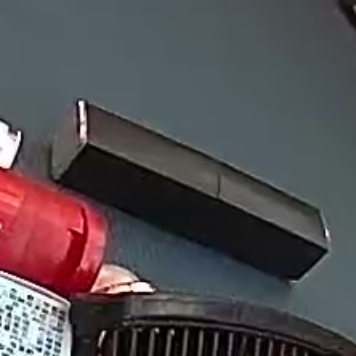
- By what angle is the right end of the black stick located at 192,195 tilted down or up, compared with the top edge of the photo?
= 25 degrees down.
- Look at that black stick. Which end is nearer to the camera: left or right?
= The left end.
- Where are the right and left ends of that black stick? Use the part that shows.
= 324,260 and 57,133
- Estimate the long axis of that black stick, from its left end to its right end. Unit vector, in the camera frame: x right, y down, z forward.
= (0.82, 0.38, 0.44)
